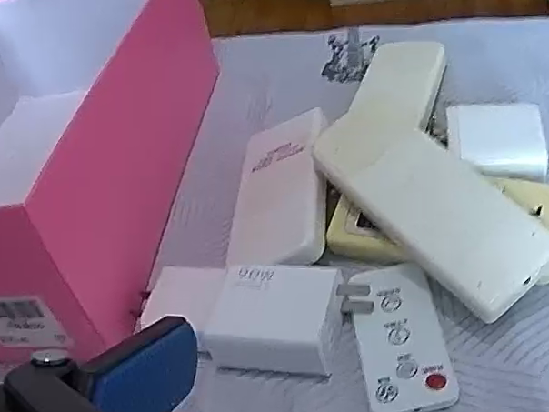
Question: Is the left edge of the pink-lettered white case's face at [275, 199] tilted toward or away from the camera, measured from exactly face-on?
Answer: away

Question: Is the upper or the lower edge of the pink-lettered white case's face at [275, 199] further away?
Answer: upper

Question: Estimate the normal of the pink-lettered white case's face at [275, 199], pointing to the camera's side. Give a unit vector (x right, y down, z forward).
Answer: [-0.50, -0.65, -0.57]

